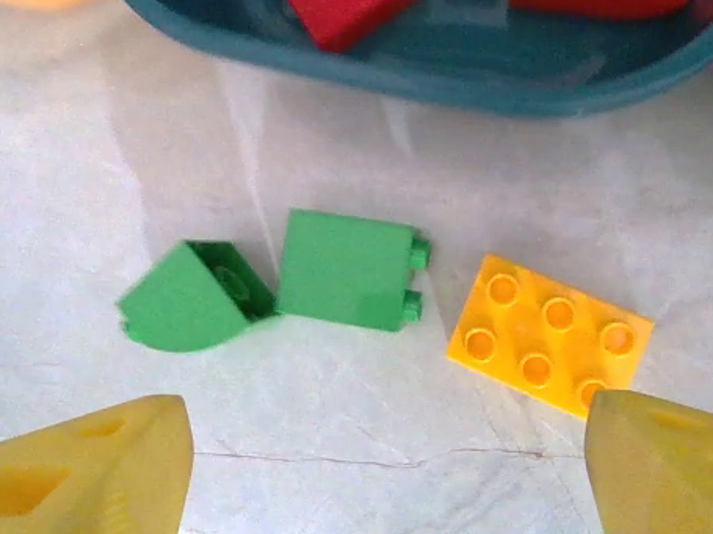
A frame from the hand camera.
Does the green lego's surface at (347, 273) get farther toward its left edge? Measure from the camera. Yes
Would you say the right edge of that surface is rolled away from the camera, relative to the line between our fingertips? No
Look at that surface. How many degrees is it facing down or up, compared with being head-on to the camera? Down by 3 degrees
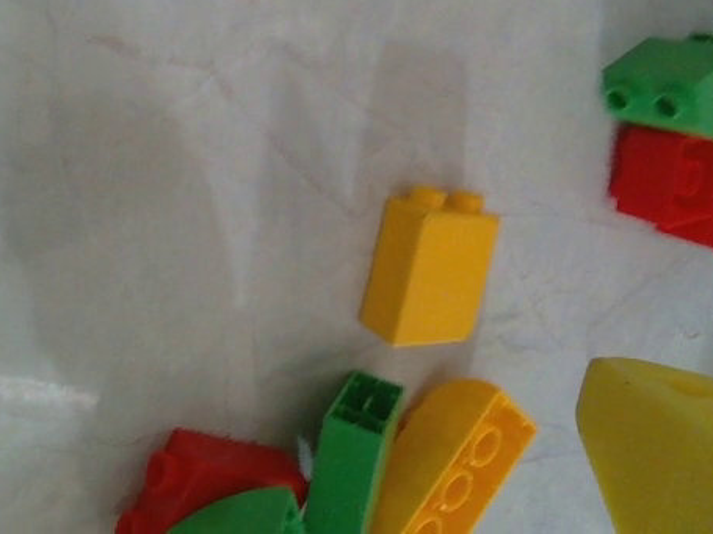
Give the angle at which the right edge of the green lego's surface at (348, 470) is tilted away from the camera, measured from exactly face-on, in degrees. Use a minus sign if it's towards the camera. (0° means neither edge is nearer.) -18
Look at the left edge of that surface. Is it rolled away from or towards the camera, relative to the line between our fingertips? Away
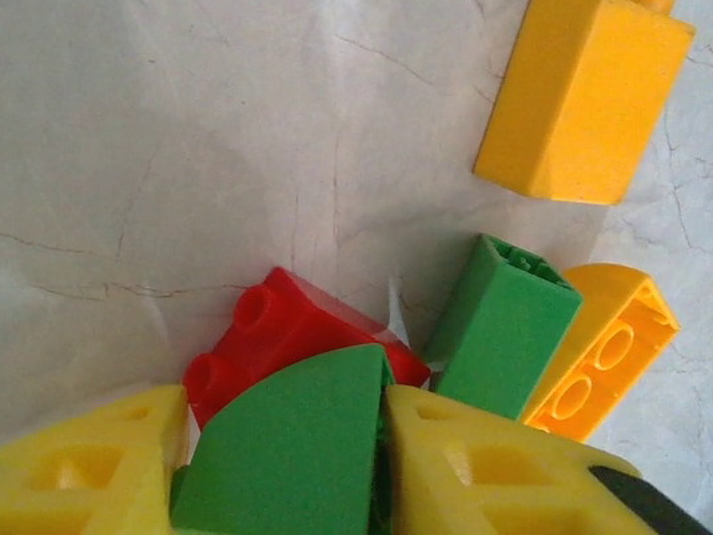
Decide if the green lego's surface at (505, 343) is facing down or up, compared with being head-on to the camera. Down
